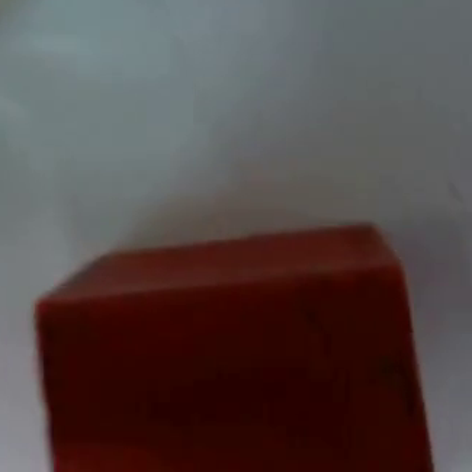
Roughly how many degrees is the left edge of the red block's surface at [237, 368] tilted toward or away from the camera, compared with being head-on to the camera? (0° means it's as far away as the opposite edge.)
away by 3°

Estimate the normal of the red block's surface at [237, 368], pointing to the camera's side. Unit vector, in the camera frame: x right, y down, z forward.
x=-0.05, y=0.00, z=-1.00

